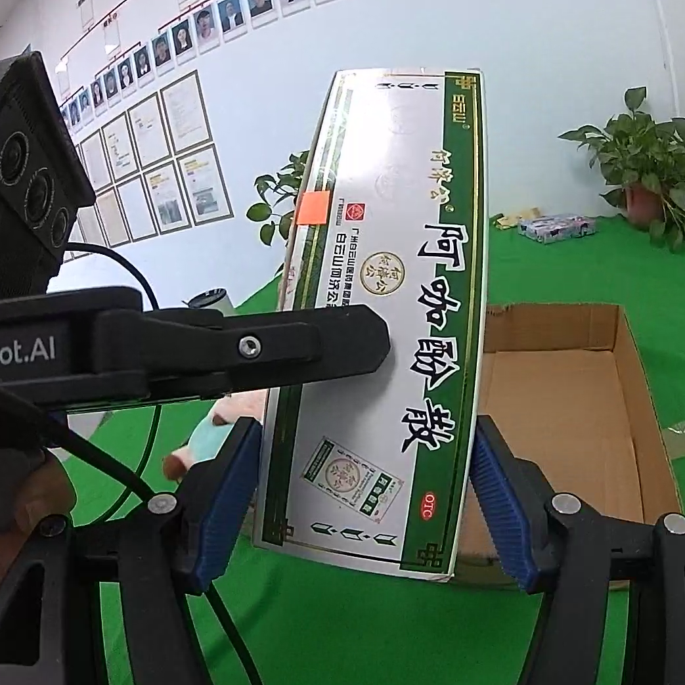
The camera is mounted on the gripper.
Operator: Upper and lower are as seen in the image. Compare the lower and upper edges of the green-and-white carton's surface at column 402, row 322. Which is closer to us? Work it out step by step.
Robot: Normal (right, down, forward): x=-0.25, y=-0.18, z=-0.95
Result: the lower edge
